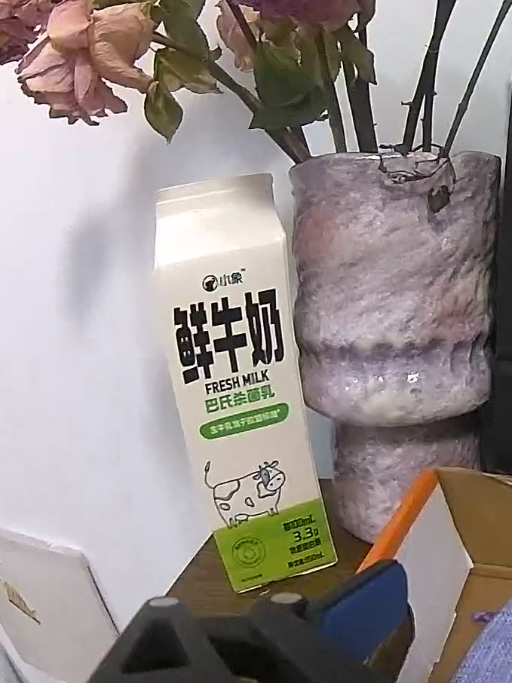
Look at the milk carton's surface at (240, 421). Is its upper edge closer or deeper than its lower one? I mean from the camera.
closer
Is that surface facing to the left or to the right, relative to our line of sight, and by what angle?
right by 6°
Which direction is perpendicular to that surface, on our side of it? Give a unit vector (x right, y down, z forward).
(0.11, 0.20, -0.97)
